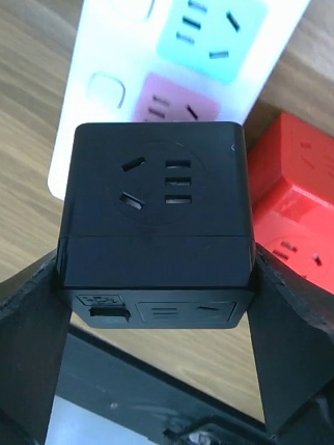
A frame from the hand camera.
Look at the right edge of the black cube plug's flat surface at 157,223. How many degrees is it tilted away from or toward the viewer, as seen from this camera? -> toward the viewer by 4°
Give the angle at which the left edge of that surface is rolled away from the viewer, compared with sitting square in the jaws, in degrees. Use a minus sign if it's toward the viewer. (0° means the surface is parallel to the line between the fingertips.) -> 1
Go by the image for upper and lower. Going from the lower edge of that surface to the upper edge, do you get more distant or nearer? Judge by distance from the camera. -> more distant
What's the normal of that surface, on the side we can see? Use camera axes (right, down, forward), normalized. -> x=-0.04, y=-0.35, z=-0.94
